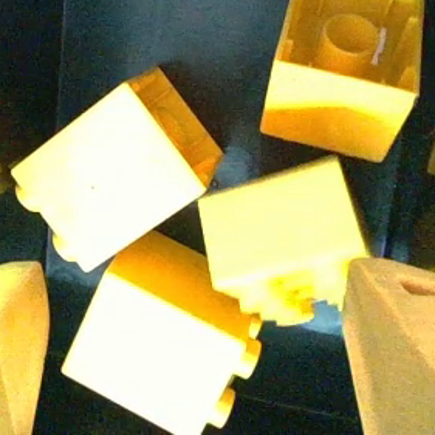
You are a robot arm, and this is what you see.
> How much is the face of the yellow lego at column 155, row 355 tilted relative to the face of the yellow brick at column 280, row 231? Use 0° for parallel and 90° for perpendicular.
23°
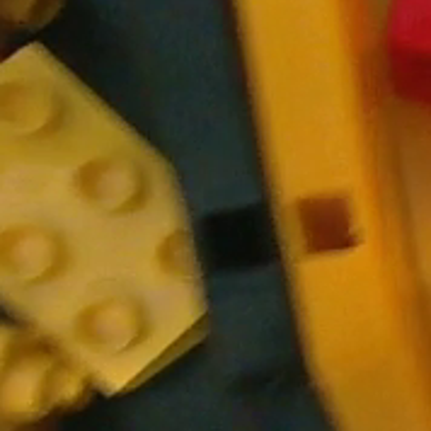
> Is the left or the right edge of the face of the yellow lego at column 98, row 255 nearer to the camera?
Right
